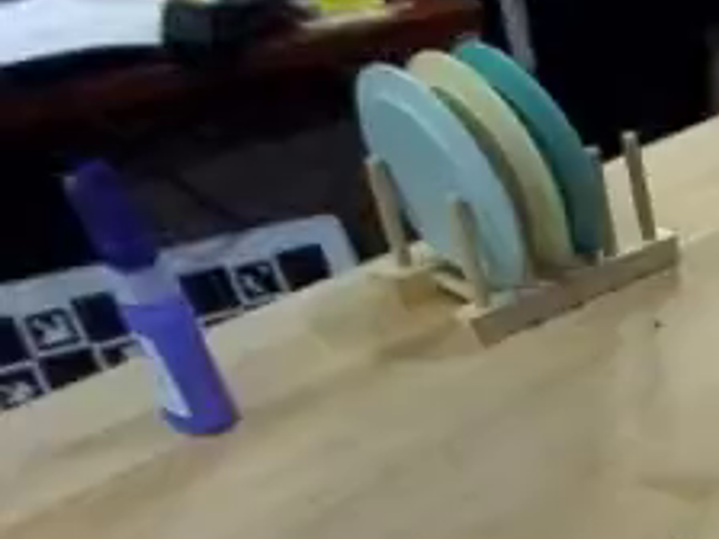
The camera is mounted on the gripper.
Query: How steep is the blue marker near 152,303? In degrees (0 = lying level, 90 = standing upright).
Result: 86°
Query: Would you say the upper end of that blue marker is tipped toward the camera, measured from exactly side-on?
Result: yes
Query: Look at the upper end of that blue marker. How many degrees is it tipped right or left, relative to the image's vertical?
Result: left by 26°
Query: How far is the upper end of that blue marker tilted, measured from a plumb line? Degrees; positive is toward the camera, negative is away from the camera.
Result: -4
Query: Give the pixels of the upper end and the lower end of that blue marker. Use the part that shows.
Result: 85,163 and 214,433
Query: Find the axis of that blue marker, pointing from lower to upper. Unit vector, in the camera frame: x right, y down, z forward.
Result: (-0.26, -0.91, -0.32)
